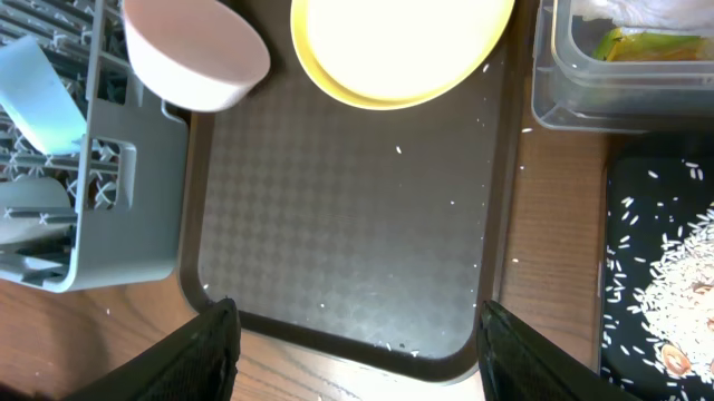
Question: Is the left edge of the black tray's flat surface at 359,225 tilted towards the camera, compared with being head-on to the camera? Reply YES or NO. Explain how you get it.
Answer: Normal (right, down, forward): x=-0.34, y=-0.03, z=-0.94
Result: NO

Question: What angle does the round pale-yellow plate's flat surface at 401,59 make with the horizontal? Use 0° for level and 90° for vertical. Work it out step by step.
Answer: Normal (right, down, forward): x=-0.33, y=-0.03, z=-0.94
Up: x=-0.34, y=-0.03, z=-0.94
Result: 1°.

